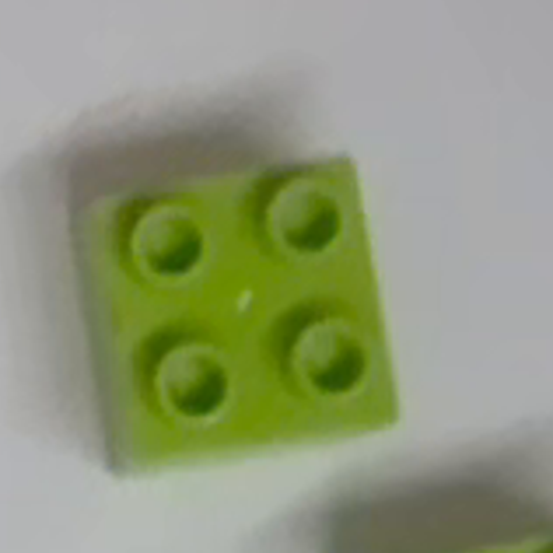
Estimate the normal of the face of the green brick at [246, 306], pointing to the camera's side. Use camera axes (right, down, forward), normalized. (0.30, -0.15, -0.94)
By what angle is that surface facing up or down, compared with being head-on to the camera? 9 degrees up
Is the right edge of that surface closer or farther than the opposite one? farther
